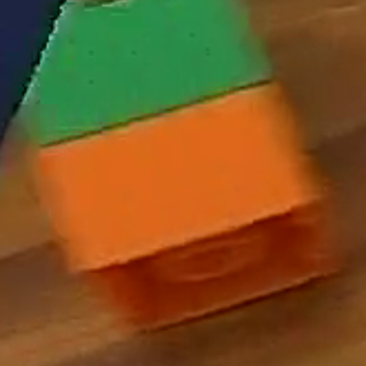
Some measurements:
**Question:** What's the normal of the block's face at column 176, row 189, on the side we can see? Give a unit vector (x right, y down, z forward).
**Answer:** x=-0.15, y=-0.35, z=-0.93

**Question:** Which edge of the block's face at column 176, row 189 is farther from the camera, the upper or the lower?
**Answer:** Upper.

